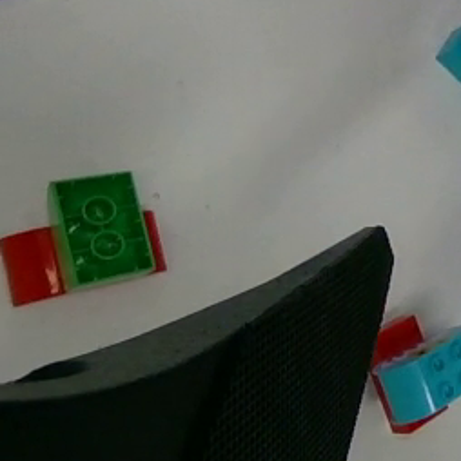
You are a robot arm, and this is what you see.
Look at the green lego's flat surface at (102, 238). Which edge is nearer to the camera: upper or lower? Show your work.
Normal (right, down, forward): x=0.32, y=-0.15, z=-0.93
Result: lower
